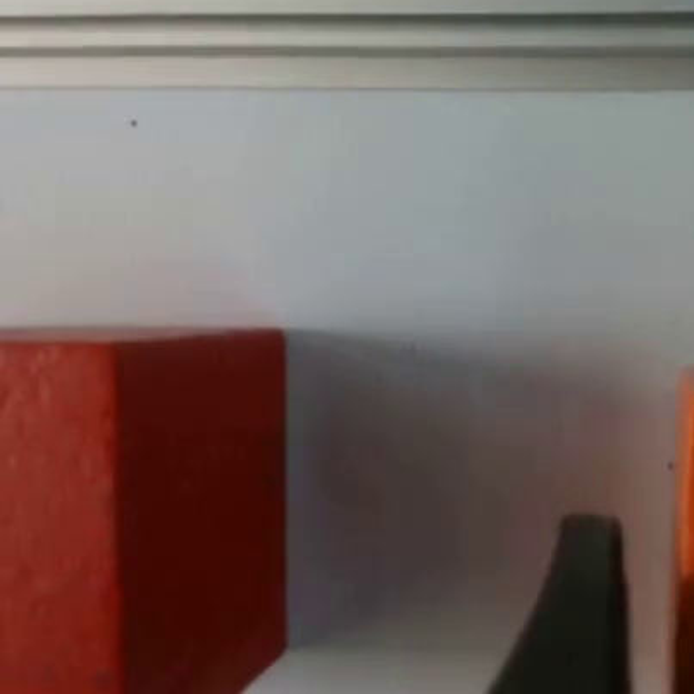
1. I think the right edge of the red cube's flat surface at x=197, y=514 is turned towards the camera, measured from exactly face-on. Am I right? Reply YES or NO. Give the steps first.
Normal (right, down, forward): (0.96, -0.01, -0.29)
Result: NO
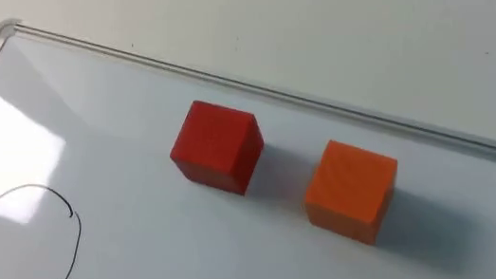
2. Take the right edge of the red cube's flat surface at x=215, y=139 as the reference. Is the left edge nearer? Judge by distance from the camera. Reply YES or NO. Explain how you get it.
Normal (right, down, forward): (-0.19, -0.43, -0.88)
Result: NO
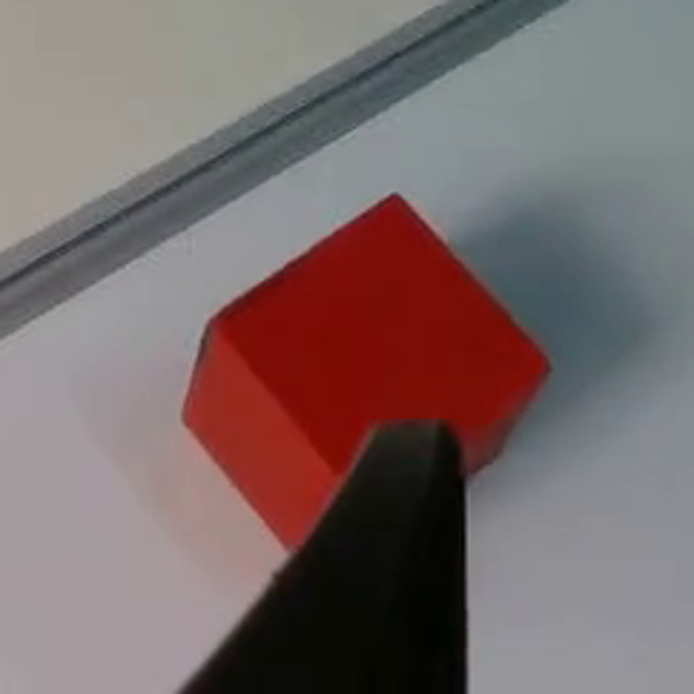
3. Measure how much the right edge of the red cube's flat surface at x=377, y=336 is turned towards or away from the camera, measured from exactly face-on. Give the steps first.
Normal (right, down, forward): (0.15, -0.45, -0.88)
Result: Away by 10 degrees.
